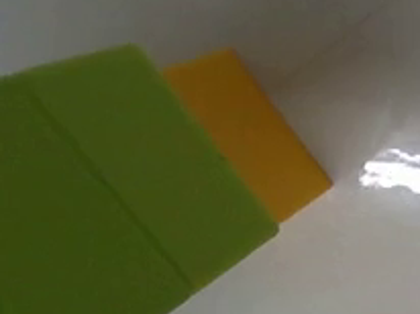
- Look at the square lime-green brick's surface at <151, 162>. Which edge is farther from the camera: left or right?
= right
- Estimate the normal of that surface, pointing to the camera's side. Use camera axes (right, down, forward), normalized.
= [0.57, -0.38, -0.73]
